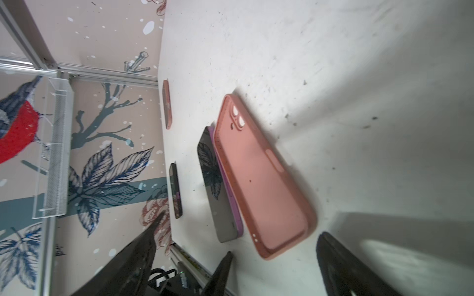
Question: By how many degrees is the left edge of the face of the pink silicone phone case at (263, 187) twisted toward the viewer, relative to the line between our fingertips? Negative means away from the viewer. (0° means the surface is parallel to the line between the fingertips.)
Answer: -60

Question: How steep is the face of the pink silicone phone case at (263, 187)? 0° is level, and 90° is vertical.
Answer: 1°

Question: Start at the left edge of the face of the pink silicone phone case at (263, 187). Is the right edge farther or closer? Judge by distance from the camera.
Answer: closer

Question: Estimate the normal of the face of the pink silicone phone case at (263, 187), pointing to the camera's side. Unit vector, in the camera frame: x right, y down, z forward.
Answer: (-0.86, 0.06, -0.51)

